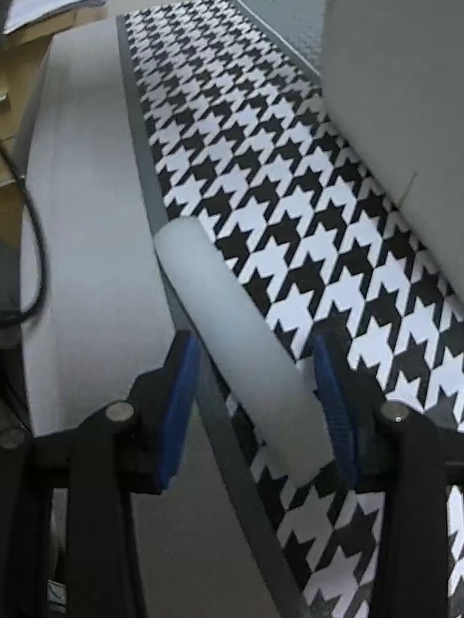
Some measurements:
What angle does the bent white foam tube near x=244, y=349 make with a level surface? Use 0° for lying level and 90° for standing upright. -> 2 degrees
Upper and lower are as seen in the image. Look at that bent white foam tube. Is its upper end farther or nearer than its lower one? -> farther
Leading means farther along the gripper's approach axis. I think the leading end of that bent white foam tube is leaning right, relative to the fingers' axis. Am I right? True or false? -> false
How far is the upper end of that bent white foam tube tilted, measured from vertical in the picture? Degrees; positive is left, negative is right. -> 32
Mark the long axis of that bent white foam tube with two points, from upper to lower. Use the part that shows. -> x=170, y=222 and x=324, y=472
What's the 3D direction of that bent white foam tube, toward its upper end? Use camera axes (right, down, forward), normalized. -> (-0.49, -0.80, 0.36)
